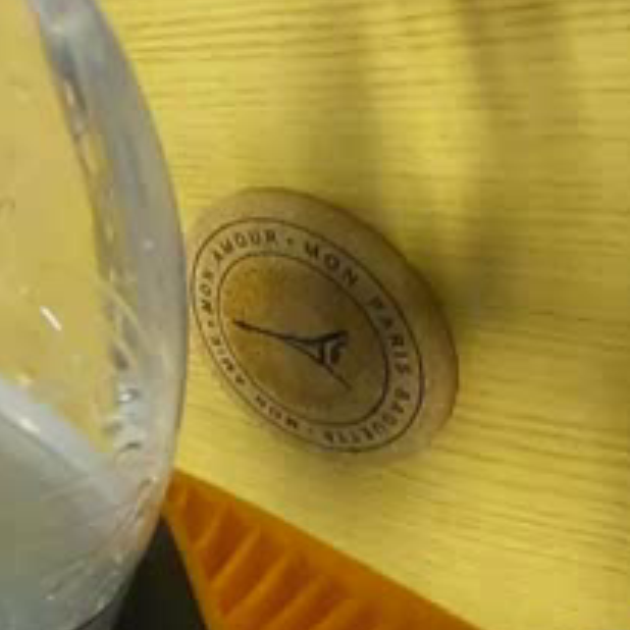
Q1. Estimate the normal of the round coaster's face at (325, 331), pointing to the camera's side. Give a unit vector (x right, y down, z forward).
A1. [-0.64, 0.50, -0.58]

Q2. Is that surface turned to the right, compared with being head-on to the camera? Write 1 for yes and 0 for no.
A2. 0

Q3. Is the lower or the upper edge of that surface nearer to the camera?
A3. Upper

